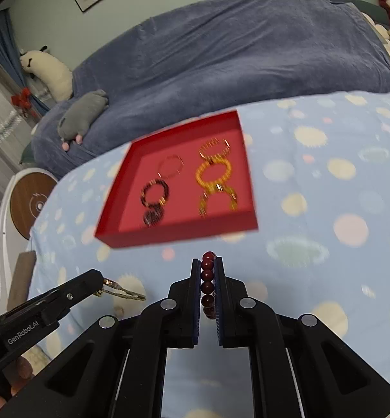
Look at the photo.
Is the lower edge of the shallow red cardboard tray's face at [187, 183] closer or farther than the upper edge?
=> closer
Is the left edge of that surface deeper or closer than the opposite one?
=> deeper
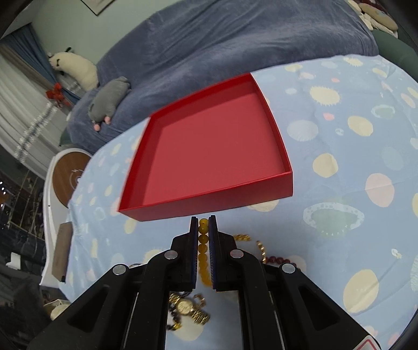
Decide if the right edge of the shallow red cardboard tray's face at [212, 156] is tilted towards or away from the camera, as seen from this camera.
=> towards
